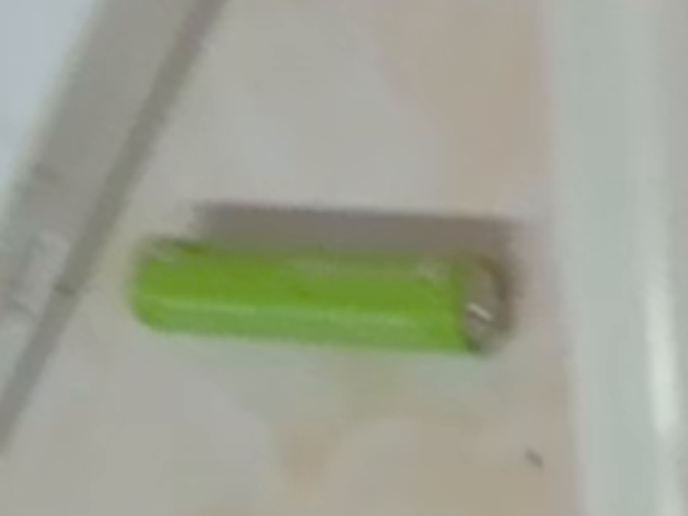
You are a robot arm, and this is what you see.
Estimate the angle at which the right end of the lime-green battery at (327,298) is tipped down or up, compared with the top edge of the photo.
3 degrees down.

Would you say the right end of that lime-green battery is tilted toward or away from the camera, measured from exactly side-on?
Toward the camera.

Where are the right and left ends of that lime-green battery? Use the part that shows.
(509,309) and (131,287)

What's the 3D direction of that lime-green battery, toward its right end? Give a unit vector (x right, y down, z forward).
[0.79, 0.03, -0.61]

